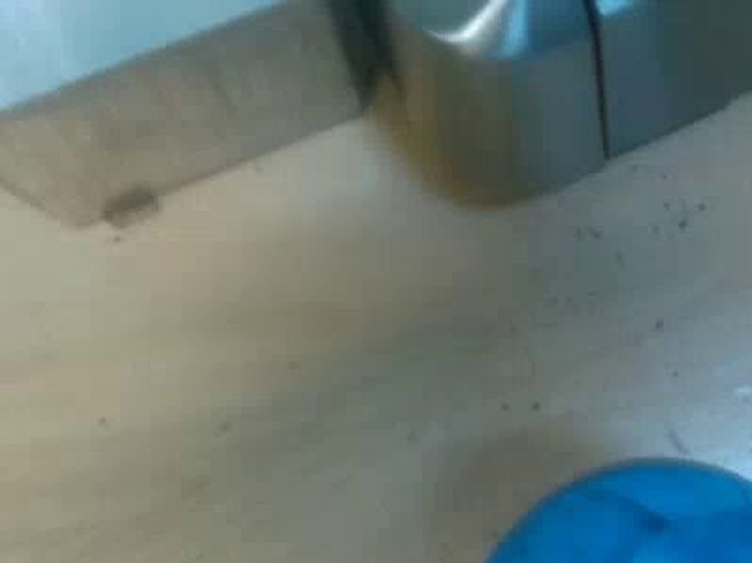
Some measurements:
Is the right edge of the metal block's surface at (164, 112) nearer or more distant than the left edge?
More distant
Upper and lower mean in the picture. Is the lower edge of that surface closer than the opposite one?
Nope
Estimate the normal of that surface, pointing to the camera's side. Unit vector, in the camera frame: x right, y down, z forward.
x=0.38, y=0.90, z=-0.21
